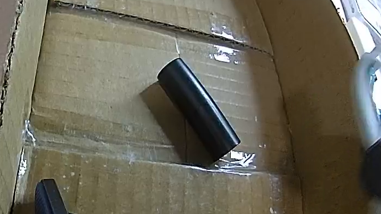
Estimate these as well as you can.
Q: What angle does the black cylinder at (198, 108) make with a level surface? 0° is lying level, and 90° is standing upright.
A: 0°
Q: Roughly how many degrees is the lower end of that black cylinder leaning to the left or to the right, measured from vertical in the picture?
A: Right by 35°
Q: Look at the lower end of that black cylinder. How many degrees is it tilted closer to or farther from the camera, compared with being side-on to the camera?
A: Closer by 7°
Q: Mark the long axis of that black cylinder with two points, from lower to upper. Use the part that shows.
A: (228, 154) and (166, 64)
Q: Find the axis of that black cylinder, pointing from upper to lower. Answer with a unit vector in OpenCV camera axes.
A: (0.59, 0.79, -0.14)
